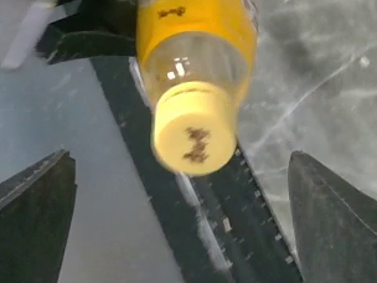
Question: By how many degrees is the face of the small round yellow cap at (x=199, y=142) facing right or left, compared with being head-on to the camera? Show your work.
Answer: Normal (right, down, forward): (-0.03, 0.54, -0.84)
Result: Left by 1 deg

